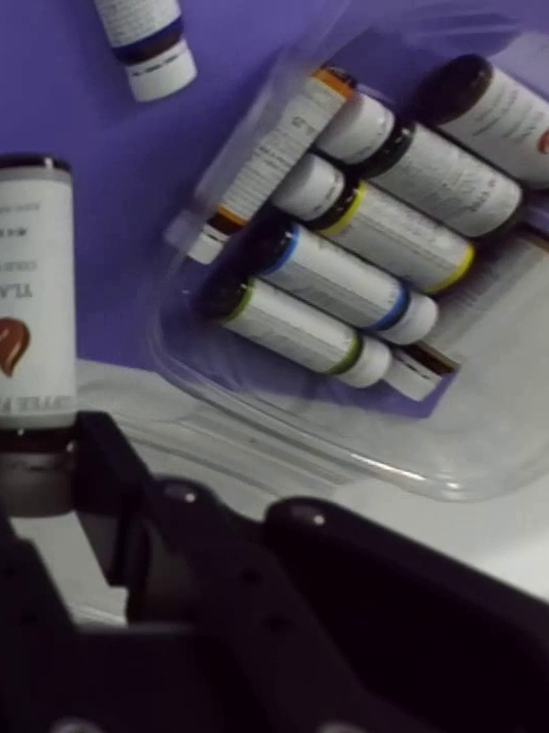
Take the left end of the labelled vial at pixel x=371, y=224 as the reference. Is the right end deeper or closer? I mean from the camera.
Deeper.
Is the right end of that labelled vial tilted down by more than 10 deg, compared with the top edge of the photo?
Yes.
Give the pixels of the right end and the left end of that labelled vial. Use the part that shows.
x=461, y=278 and x=288, y=175
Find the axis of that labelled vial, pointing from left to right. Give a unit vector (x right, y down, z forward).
(0.71, 0.43, 0.55)
